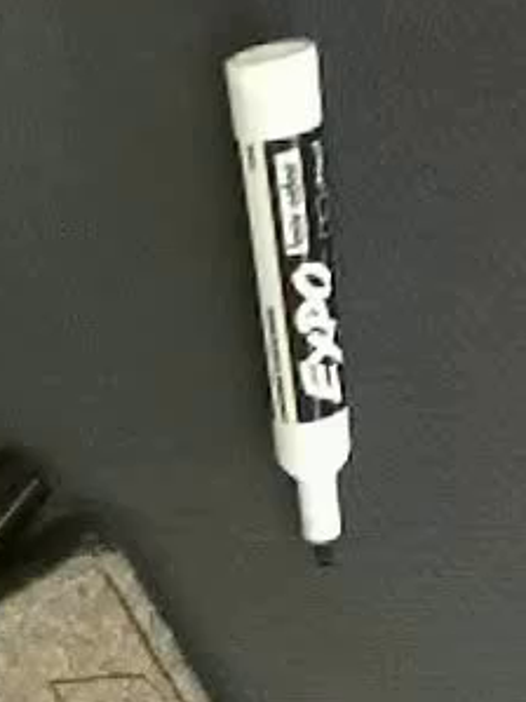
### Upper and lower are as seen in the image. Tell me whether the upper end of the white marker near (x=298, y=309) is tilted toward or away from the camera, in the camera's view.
toward

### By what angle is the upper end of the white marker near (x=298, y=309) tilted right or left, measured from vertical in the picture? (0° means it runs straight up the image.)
left by 6°

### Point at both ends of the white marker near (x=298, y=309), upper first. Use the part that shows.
(x=269, y=42) and (x=324, y=560)

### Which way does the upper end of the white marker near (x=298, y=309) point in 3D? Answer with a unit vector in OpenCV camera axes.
[-0.13, -0.93, -0.33]

